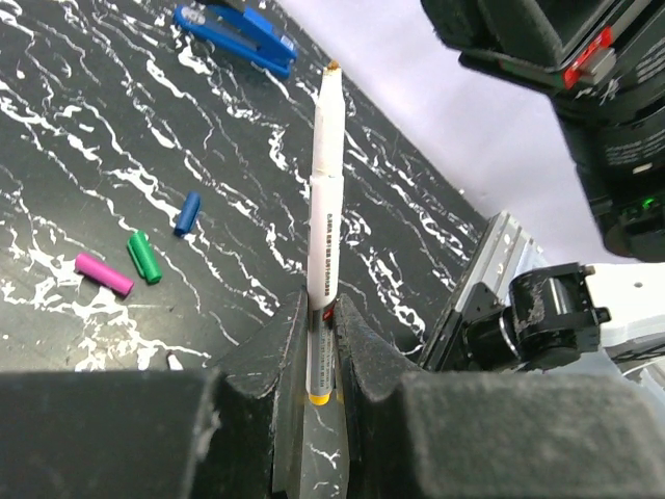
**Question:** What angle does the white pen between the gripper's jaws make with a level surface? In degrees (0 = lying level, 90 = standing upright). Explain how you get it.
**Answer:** Ends: lower <318, 405>; upper <331, 61>
Axis, upper to lower (right, down, forward): x=-0.04, y=0.90, z=0.44
Up: x=0.52, y=-0.46, z=-0.71
Result: 49 degrees

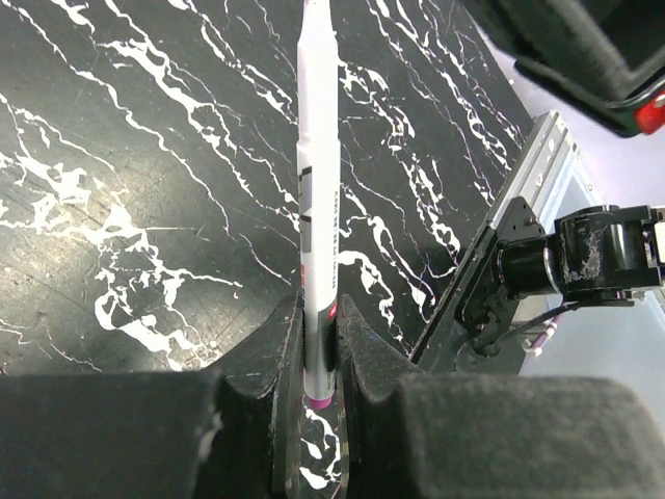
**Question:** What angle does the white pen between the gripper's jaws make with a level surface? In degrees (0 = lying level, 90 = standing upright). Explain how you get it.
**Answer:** Ends: upper <318, 0>; lower <318, 408>
Axis, lower to upper (right, down, forward): x=0.02, y=-0.84, z=-0.55
Up: x=0.57, y=-0.17, z=-0.80
Result: 36 degrees

